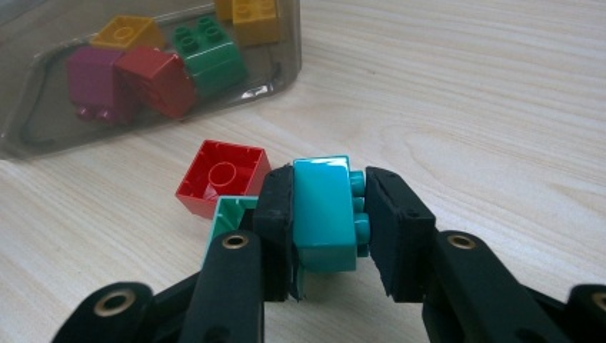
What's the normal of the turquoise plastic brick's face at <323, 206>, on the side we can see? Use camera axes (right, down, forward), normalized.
(-0.09, -0.51, -0.86)
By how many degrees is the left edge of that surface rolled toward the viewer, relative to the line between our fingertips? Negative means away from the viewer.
-6
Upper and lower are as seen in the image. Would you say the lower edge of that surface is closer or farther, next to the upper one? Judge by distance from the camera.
Closer.
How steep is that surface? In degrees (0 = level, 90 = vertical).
3°.
